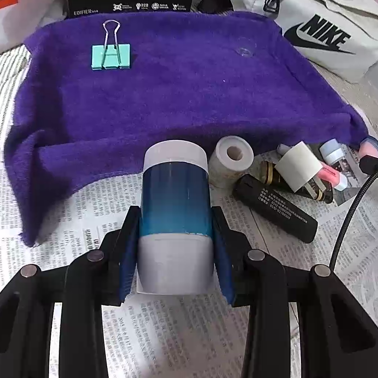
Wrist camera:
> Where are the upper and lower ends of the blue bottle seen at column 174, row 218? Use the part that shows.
column 169, row 140 and column 180, row 295
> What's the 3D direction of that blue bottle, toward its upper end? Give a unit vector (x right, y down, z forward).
(-0.10, -0.93, 0.36)
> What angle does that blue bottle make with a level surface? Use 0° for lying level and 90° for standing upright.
1 deg
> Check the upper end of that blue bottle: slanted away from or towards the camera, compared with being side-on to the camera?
away from the camera
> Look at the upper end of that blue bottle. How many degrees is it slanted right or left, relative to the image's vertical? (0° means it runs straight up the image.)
4 deg left
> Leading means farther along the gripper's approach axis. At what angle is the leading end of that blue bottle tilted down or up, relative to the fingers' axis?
45 deg up
